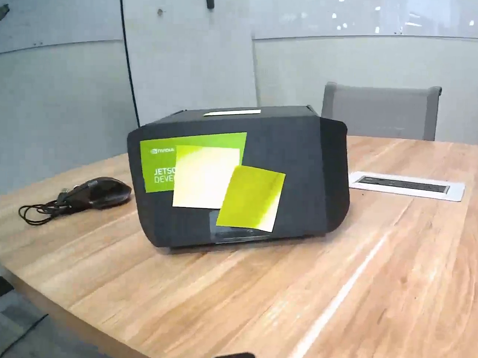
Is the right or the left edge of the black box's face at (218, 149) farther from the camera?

Left.

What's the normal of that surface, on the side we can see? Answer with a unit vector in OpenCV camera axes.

(-0.16, -0.05, -0.99)

